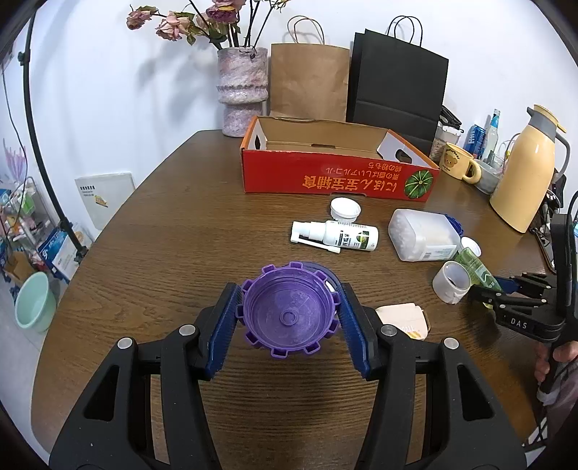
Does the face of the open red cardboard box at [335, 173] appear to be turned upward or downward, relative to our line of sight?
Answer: Down
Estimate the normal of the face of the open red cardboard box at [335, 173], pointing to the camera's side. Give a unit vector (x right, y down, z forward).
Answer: x=0.05, y=0.72, z=-0.70
